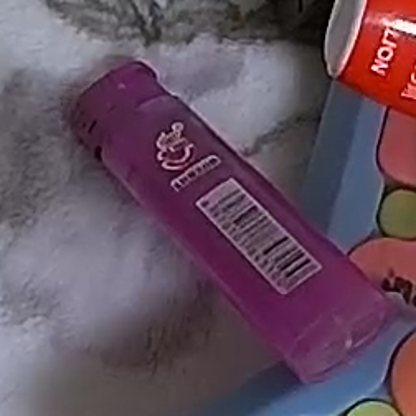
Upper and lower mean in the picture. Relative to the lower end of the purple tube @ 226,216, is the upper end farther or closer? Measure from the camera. Farther
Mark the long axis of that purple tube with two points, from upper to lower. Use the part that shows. 93,79 and 359,354
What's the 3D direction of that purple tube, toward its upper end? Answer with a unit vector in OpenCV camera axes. [-0.56, -0.58, 0.60]
